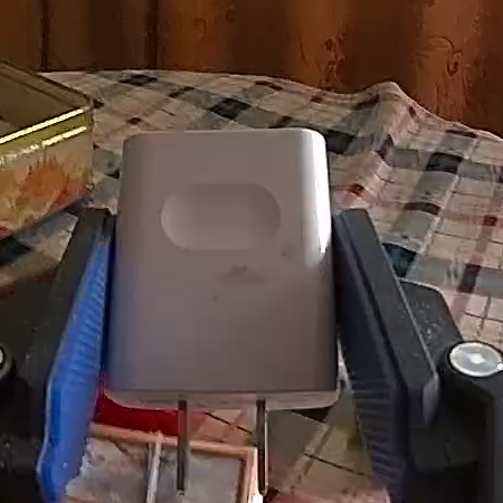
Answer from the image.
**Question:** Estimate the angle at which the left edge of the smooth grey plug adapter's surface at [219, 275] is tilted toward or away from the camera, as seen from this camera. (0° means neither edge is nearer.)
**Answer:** 3 degrees away

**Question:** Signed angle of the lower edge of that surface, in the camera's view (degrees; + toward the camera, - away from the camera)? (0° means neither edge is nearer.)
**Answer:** 16

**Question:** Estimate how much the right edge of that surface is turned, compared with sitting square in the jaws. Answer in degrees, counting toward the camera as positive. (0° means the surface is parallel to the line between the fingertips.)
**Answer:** 3

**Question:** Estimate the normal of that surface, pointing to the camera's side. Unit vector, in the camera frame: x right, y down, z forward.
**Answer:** x=0.00, y=-0.31, z=-0.95

